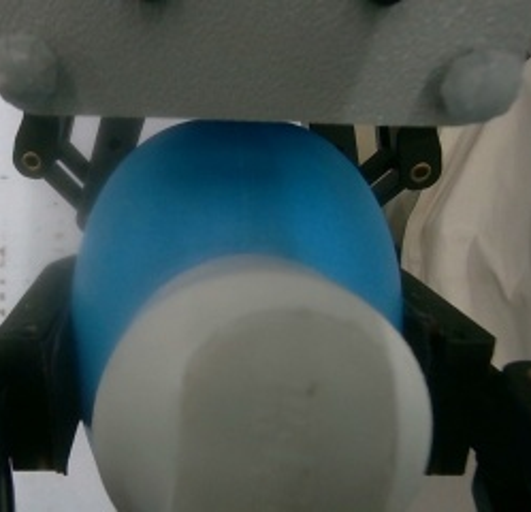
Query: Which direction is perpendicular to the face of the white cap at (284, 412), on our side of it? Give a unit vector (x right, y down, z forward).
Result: (0.21, 0.06, -0.98)
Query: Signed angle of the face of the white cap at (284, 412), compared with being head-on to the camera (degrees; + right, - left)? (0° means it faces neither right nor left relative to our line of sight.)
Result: 15
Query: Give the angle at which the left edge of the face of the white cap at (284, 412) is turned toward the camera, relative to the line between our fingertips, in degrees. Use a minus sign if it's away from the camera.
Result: 1
